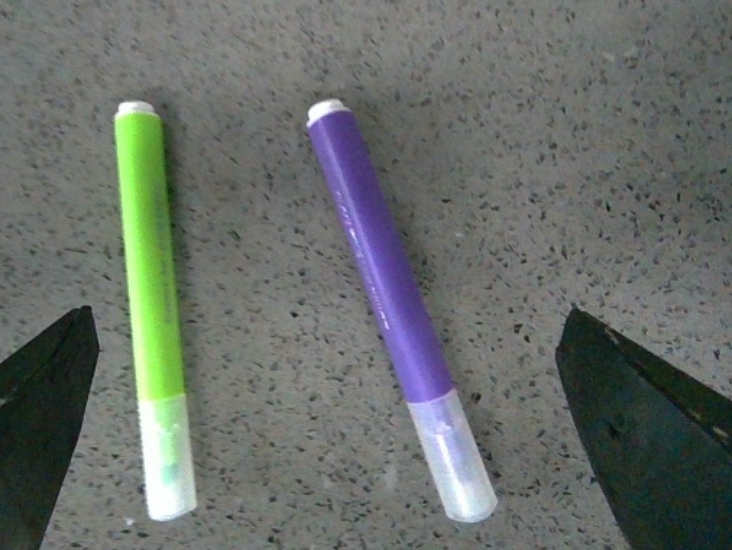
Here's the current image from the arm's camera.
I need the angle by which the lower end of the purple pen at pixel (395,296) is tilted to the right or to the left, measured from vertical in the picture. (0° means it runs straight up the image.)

20 deg to the right

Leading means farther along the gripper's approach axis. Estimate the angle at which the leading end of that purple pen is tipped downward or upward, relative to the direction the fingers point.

49 deg upward

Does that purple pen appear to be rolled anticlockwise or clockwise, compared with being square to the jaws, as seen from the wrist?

anticlockwise

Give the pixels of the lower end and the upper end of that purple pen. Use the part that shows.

(476,521) and (324,101)

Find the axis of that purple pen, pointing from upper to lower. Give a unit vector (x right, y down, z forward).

x=0.33, y=0.94, z=-0.02

